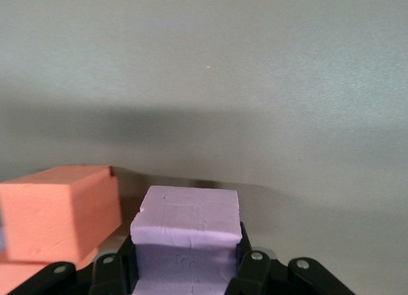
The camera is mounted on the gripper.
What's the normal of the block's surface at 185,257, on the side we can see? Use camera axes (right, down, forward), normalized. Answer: x=-0.04, y=0.19, z=-0.98
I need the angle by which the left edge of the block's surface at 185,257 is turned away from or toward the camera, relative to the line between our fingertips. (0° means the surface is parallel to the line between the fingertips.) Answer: Away from the camera by 2°.
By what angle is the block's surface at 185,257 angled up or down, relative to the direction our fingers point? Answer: Down by 3°.
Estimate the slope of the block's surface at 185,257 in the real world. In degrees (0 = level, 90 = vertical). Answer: 7°.
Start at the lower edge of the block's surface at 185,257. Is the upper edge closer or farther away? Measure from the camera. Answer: Closer.
